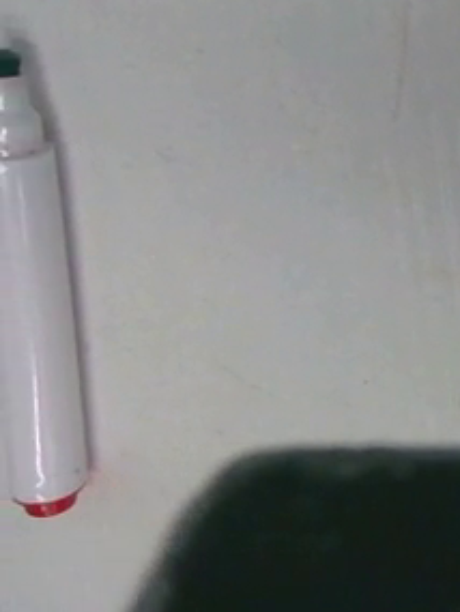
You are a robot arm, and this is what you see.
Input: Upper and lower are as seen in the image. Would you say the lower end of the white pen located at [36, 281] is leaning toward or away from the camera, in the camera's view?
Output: Away from the camera
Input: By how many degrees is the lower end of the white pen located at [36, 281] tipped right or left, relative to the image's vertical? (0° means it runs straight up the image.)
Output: 4° right
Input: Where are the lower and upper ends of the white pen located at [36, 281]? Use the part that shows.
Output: [51, 516] and [19, 50]
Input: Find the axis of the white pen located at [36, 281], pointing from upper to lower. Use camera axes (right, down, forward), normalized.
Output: x=0.02, y=0.84, z=0.54
